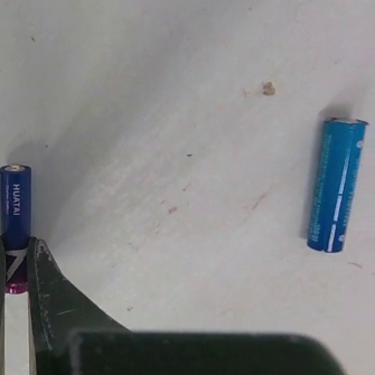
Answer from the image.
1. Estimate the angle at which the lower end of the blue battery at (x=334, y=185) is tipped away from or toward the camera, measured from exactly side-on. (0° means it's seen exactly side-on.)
away by 18 degrees
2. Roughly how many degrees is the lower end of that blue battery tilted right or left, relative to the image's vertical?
left by 10 degrees
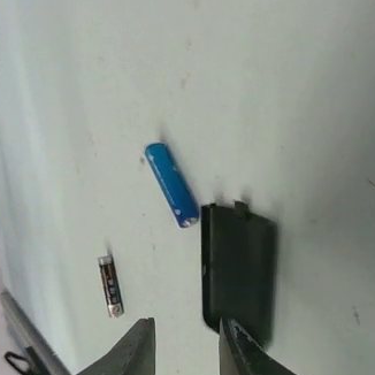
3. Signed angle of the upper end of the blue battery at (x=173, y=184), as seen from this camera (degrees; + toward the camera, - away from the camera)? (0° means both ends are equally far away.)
-27
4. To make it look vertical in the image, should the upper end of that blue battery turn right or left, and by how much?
turn it right by 27 degrees
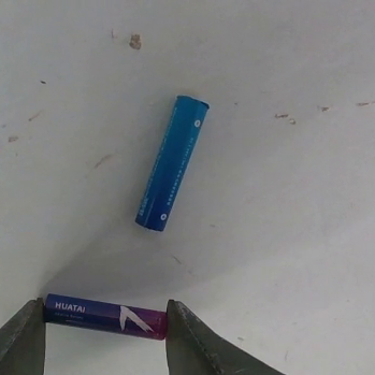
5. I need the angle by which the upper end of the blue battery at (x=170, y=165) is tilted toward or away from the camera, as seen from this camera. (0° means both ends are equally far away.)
toward by 3 degrees
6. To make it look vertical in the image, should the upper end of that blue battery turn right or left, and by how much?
turn it left by 19 degrees
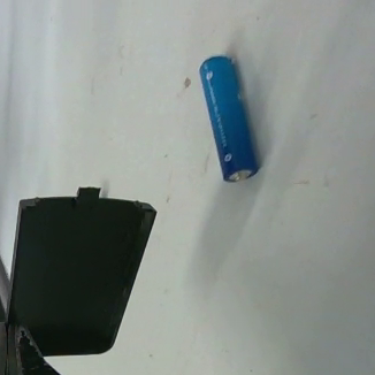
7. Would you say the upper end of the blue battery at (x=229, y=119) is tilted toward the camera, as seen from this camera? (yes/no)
no
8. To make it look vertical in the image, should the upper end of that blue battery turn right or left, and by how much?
turn it right by 15 degrees
